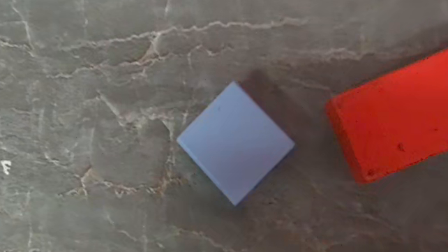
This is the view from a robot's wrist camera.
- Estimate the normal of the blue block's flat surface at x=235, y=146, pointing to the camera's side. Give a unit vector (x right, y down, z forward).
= (-0.02, -0.15, -0.99)
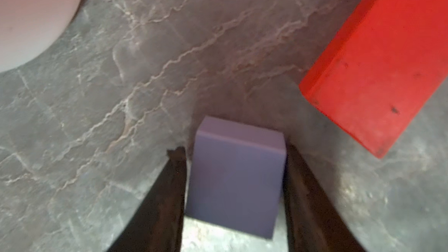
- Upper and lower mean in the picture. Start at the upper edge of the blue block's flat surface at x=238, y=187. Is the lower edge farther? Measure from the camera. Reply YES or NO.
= YES
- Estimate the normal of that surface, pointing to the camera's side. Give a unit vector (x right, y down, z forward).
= (-0.09, 0.34, -0.94)
